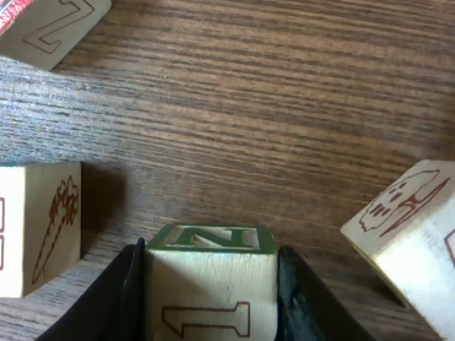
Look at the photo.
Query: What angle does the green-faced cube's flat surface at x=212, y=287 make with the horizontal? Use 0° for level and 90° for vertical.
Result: 2°
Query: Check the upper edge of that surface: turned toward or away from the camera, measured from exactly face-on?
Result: Toward the camera
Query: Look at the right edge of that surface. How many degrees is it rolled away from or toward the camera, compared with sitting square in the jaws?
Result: Toward the camera by 5°
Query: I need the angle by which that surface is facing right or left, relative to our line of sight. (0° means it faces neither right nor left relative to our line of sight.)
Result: Left by 5°
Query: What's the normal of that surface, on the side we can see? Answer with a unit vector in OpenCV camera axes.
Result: [-0.05, 0.09, -0.99]
